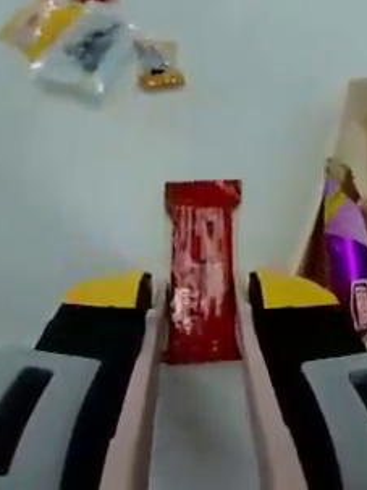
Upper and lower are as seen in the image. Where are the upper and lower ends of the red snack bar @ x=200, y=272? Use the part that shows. x=197, y=180 and x=203, y=363
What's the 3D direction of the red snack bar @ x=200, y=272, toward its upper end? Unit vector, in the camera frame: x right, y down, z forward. (-0.01, -0.94, 0.35)
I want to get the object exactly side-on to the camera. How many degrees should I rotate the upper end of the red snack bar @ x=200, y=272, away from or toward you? turn it toward me by 17°
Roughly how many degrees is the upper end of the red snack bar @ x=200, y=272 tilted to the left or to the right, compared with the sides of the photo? to the left by 2°
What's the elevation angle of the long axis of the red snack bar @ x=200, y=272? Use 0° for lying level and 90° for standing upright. 6°
